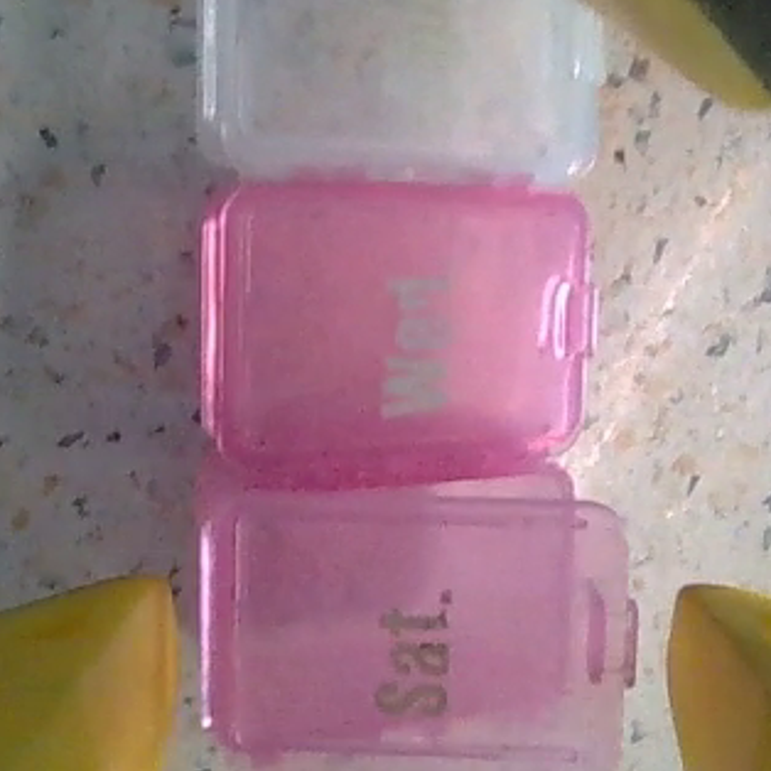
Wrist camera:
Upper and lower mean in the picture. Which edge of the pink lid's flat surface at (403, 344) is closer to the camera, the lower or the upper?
The upper edge
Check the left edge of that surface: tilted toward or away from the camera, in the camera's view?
Toward the camera
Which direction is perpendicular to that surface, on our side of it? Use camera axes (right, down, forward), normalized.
(0.30, 0.18, -0.94)
